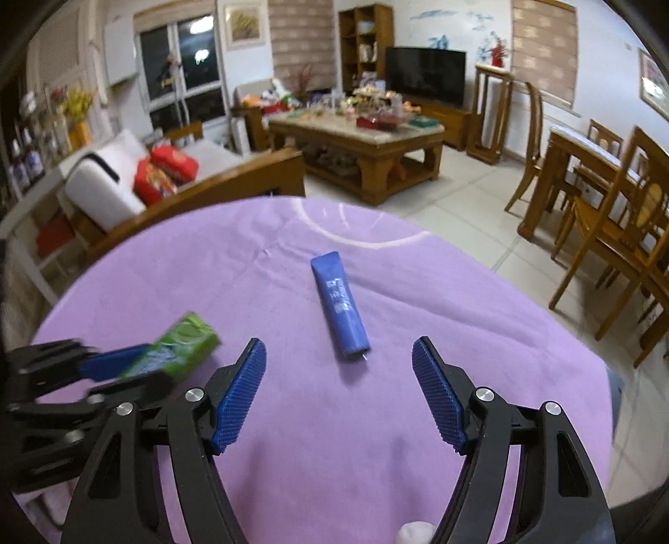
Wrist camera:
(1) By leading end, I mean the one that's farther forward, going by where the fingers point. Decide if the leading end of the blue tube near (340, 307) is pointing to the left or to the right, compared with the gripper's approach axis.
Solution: to the left
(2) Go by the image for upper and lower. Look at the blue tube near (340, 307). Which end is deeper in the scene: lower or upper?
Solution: the upper end
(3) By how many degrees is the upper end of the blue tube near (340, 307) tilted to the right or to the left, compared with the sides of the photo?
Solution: to the left by 19 degrees
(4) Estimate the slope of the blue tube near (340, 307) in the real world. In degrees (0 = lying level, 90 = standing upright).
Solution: 3 degrees
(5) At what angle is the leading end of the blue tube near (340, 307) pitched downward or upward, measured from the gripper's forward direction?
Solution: upward by 30 degrees
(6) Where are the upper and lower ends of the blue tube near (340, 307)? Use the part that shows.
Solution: (322, 254) and (357, 360)
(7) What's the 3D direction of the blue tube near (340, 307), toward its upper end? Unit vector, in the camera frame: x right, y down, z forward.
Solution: x=-0.24, y=-0.67, z=0.70
